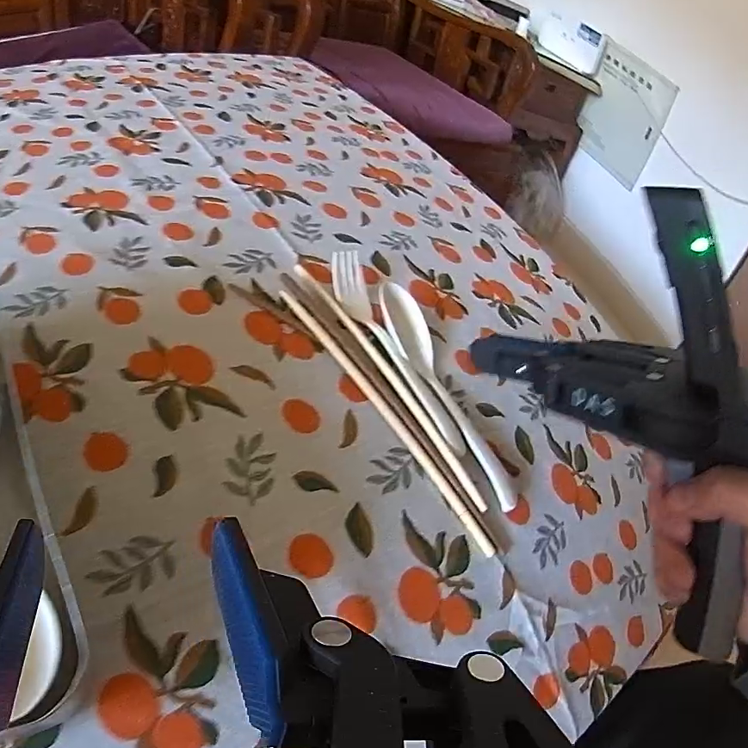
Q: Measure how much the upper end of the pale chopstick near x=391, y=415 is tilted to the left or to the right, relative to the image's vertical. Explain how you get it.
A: Ends: upper x=276, y=283; lower x=494, y=556
Result: 39° left.
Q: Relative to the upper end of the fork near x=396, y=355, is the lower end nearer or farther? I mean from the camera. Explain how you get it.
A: Ends: lower x=461, y=454; upper x=323, y=260
Axis, upper to lower (right, down, forward): (0.50, 0.73, -0.47)
Result: Nearer.
